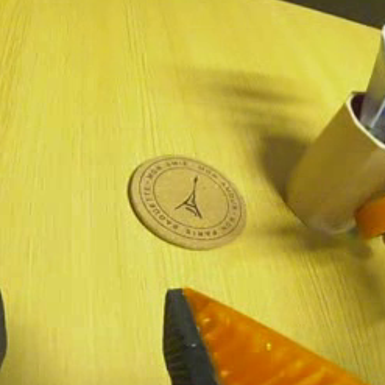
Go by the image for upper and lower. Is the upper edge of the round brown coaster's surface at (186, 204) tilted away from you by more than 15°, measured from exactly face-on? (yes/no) Yes.
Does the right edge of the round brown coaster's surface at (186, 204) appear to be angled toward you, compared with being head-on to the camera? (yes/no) No.
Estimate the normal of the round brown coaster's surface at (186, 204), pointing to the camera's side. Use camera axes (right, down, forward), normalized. x=0.39, y=-0.56, z=-0.73
